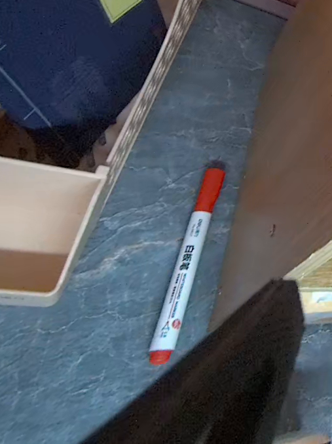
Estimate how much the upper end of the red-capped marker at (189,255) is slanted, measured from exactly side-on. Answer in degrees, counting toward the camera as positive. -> -14
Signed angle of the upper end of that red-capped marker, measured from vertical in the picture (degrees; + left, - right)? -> -17
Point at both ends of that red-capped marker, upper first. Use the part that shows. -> (218,161) and (156,365)
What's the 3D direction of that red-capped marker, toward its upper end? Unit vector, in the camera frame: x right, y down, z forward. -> [0.21, -0.94, 0.27]
